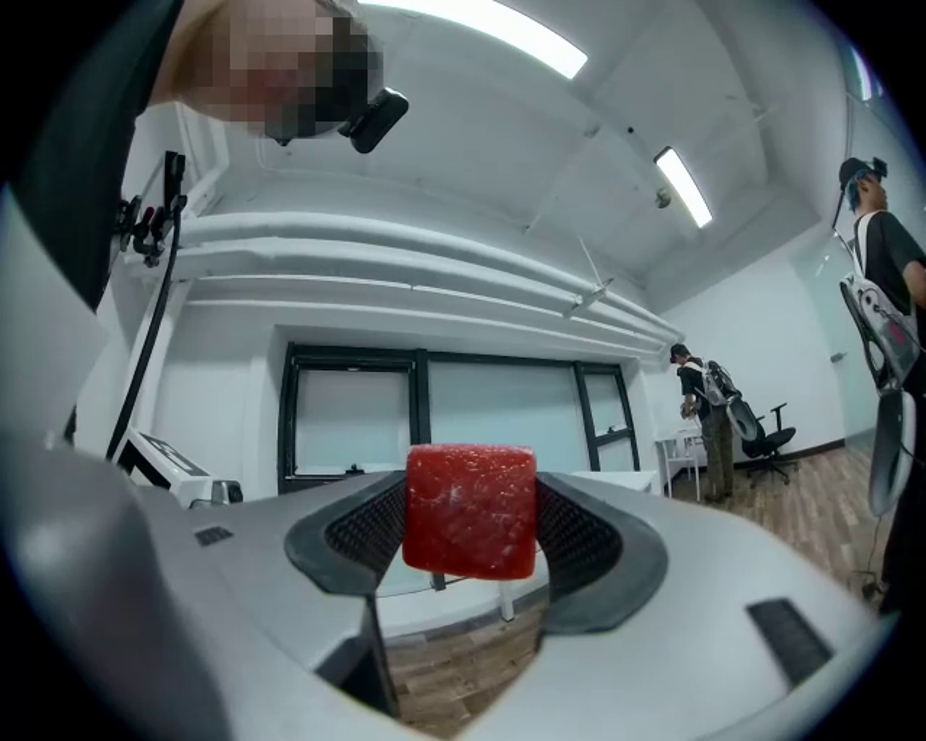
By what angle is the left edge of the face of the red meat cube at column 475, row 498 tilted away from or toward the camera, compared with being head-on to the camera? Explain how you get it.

Normal (right, down, forward): (0.07, -0.40, -0.91)
Result: 7 degrees toward

